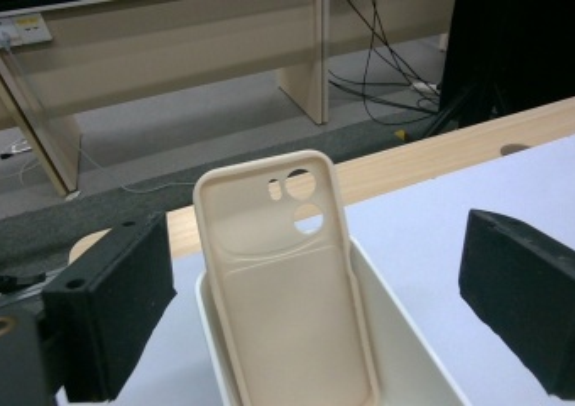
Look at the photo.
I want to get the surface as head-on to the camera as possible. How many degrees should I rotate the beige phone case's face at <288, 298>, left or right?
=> turn it 10 degrees left
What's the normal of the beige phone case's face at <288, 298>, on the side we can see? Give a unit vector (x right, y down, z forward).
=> [0.17, 0.01, -0.99]
